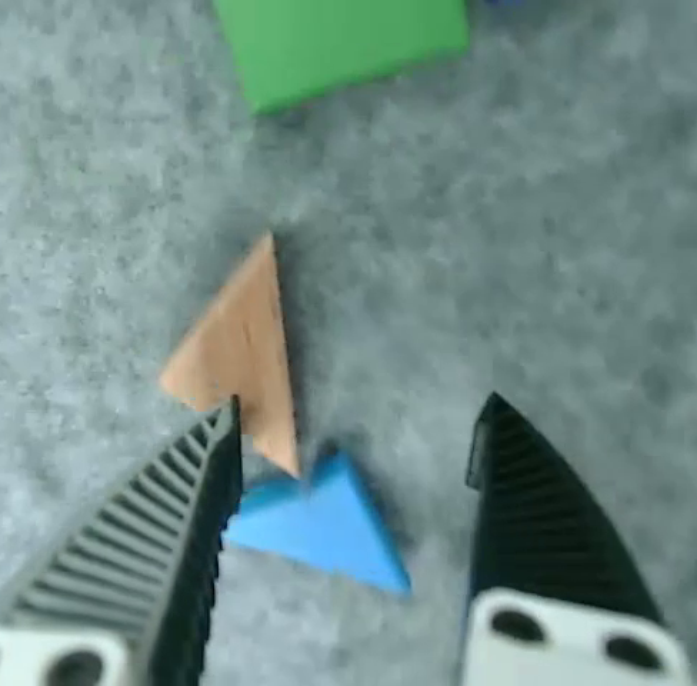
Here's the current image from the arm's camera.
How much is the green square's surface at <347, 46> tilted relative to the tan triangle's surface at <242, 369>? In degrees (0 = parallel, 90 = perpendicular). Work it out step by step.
Normal (right, down, forward): x=0.15, y=0.50, z=-0.85
Other normal: x=0.06, y=0.47, z=-0.88
Result: 6°
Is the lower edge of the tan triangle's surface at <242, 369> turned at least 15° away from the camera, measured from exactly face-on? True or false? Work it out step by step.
Normal (right, down, forward): x=0.06, y=0.47, z=-0.88
Result: True
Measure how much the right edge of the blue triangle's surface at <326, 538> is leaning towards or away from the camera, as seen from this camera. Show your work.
Normal (right, down, forward): x=0.07, y=0.44, z=-0.89
Result: Away from the camera by 3°
